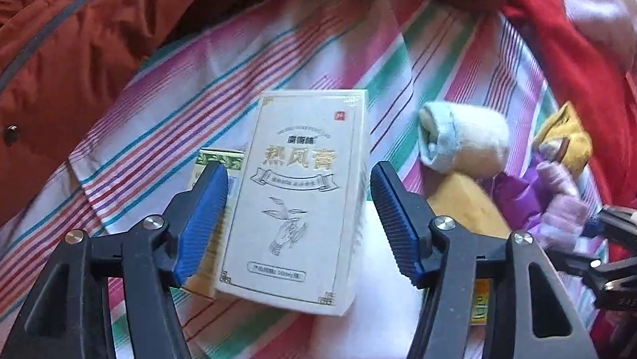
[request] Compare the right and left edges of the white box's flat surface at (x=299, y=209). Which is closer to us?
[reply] right
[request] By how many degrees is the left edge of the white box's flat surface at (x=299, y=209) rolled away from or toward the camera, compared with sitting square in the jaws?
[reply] 12 degrees away
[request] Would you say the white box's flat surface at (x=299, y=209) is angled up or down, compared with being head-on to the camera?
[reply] up
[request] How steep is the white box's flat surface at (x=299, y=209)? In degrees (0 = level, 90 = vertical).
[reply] 23 degrees
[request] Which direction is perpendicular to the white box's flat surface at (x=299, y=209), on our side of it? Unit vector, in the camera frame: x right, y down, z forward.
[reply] x=-0.13, y=-0.30, z=-0.94
